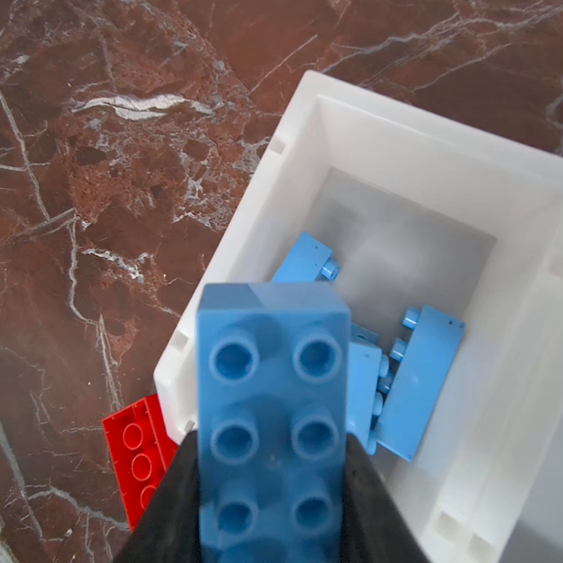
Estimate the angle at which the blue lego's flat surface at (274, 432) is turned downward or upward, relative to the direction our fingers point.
Upward by 23°.
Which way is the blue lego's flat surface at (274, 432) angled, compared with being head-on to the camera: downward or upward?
Downward.
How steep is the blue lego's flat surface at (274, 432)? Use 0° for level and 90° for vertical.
23°.
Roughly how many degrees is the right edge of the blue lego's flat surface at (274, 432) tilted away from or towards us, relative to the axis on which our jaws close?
Away from us by 2°.
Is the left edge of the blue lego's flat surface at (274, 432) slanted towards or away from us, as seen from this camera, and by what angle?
Towards us by 4°.
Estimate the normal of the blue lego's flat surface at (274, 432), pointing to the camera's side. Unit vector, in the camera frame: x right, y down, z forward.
x=0.08, y=0.17, z=-0.98
